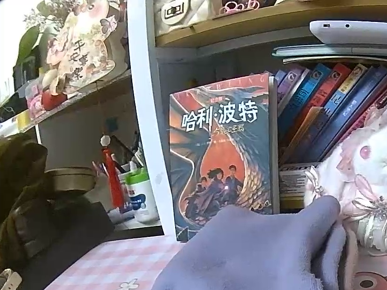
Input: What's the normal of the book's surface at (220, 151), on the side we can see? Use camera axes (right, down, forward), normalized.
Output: x=-0.63, y=-0.01, z=-0.78
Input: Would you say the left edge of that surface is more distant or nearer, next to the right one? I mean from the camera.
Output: More distant.
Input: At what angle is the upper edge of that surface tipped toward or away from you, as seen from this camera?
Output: 0°.
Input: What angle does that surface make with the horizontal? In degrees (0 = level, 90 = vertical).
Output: 78°.
